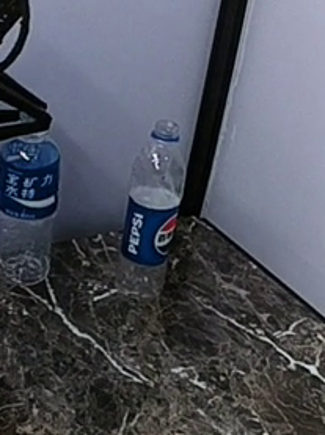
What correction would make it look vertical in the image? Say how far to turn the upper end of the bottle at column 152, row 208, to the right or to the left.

Turn it to the left by 10°.

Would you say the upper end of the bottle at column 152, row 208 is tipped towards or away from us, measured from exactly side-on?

Towards us.

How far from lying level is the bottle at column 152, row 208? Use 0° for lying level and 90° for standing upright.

84°.

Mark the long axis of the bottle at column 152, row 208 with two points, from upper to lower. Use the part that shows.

column 167, row 120 and column 137, row 295

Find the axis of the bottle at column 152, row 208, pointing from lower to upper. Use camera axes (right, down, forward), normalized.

x=0.17, y=-0.91, z=-0.38

